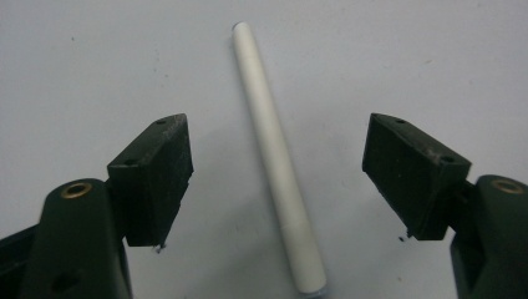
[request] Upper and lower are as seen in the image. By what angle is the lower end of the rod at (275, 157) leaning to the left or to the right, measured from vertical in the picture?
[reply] 16 degrees right
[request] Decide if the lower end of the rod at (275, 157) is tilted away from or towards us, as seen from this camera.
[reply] towards
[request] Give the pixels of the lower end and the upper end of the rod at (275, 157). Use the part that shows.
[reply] (315, 298) and (237, 23)
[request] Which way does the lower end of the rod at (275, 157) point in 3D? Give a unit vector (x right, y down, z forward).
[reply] (0.24, 0.90, -0.36)
